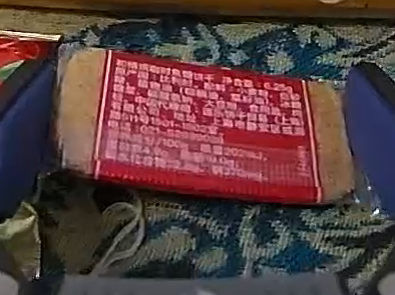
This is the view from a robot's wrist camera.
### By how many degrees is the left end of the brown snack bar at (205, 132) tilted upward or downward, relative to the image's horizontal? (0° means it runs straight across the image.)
Up by 9 degrees.

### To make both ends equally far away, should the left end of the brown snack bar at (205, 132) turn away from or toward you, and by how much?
Turn it away from me by 8 degrees.

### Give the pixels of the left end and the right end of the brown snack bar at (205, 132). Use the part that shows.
(52, 105) and (359, 153)

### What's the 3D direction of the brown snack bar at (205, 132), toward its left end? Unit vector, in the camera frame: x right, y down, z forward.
x=-0.98, y=-0.16, z=-0.13

